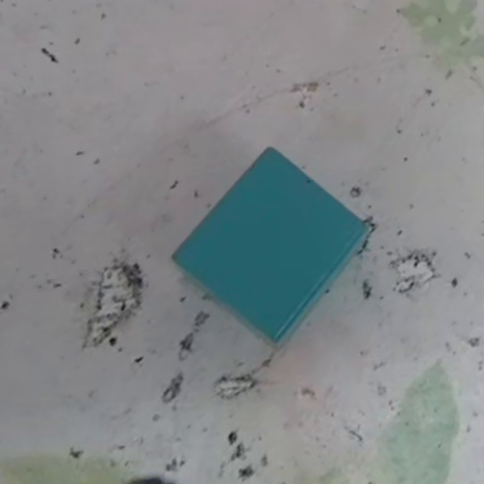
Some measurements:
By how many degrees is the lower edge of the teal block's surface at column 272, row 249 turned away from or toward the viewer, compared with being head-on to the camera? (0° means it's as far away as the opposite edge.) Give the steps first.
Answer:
Normal (right, down, forward): (-0.05, -0.13, -0.99)
Result: 7° toward
